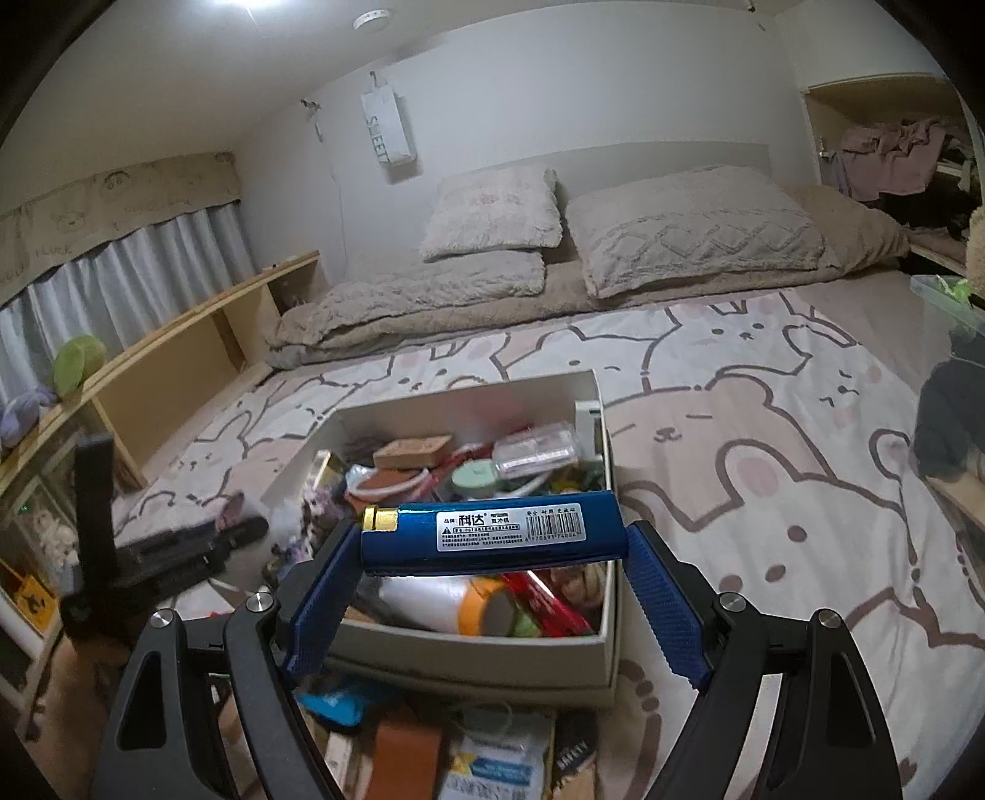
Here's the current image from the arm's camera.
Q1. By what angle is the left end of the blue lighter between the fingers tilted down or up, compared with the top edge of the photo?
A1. 5 deg down

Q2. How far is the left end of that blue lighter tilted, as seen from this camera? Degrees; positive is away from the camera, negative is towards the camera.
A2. -1

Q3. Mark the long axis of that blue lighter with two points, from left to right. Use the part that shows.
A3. 360,544 and 624,520

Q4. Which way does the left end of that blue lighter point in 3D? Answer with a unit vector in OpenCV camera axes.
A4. [-1.00, 0.08, -0.04]

